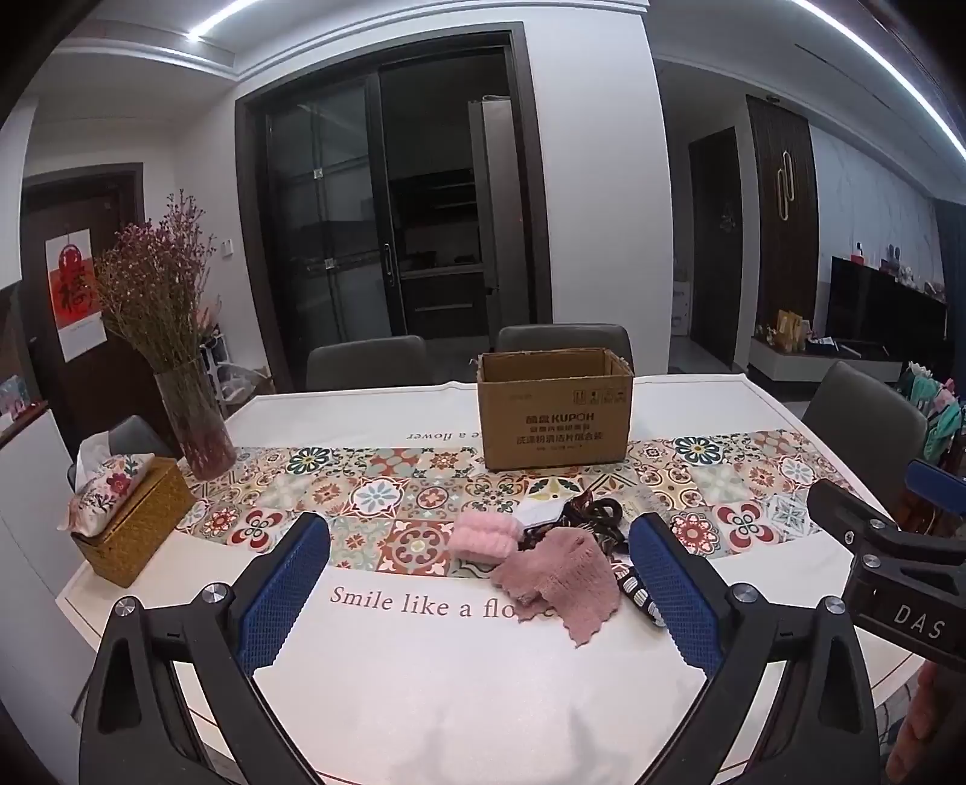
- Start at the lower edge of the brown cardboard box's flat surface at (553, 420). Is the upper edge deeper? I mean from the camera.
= Nope
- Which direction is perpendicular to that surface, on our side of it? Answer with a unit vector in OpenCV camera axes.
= (-0.04, 0.40, -0.91)
